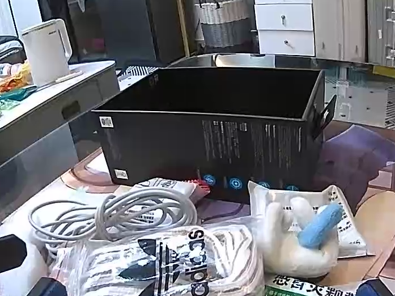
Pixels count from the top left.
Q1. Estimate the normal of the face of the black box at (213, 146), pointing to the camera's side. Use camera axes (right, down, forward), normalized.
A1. (-0.40, 0.47, -0.78)

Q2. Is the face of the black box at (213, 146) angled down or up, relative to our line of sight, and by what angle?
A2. down by 30 deg

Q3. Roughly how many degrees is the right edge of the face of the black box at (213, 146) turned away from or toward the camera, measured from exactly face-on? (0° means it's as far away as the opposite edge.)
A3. toward the camera by 25 deg

